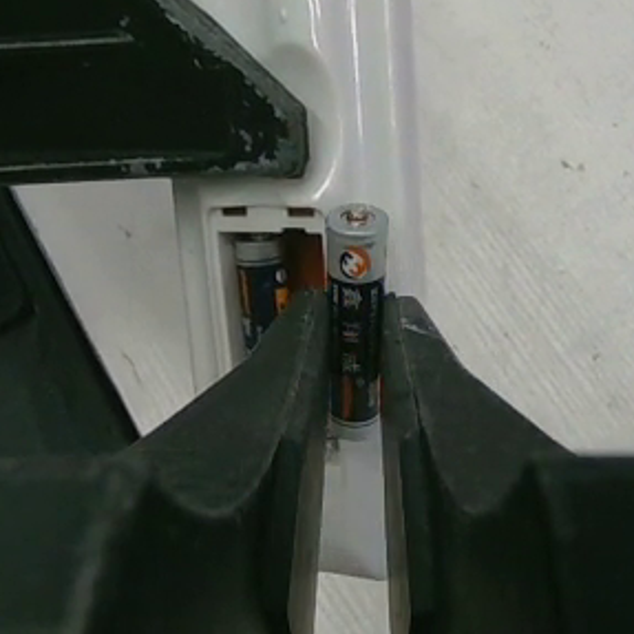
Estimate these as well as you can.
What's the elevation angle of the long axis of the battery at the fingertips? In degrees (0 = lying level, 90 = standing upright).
42°.
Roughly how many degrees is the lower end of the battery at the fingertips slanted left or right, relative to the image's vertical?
Left by 1°.
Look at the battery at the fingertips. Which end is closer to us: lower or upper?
The upper end.
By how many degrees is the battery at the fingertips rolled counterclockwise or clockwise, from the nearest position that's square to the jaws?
Clockwise by 1°.
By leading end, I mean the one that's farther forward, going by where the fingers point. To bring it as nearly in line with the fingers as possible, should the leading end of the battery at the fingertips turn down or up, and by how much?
Turn it down by 63°.
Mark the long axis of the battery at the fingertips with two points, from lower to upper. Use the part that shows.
(x=352, y=436) and (x=357, y=204)
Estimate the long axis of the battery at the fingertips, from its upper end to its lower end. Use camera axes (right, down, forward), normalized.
[0.00, 0.87, 0.50]
